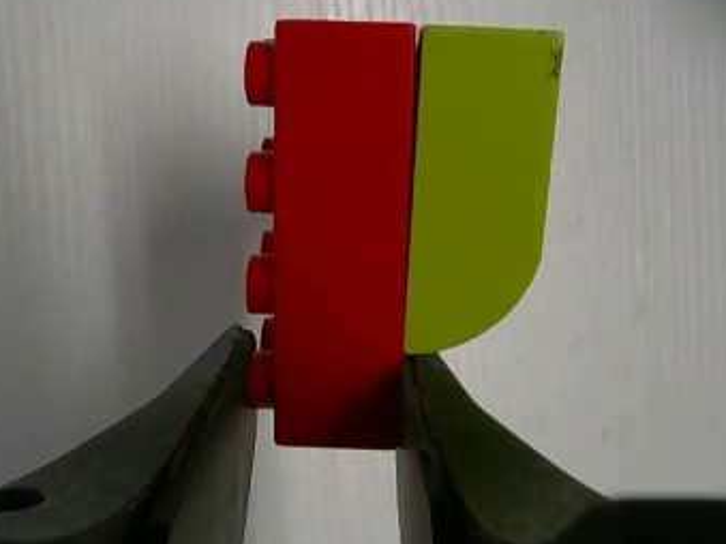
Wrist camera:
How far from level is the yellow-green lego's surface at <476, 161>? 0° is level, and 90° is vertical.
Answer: 16°.
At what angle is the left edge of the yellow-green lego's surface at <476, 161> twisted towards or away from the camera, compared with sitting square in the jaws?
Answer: 0°.
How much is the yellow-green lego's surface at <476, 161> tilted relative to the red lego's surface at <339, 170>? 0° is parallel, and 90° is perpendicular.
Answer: 1°.
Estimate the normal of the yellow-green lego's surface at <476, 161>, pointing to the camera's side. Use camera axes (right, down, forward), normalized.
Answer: x=-0.01, y=0.20, z=-0.98
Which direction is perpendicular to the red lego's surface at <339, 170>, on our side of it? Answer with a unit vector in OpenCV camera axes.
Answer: x=0.00, y=0.20, z=-0.98
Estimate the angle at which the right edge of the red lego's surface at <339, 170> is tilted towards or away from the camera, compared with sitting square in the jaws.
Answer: 0°.
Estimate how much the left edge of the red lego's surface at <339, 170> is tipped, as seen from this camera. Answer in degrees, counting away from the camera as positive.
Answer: 1
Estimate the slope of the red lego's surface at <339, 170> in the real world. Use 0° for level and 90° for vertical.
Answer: 15°.
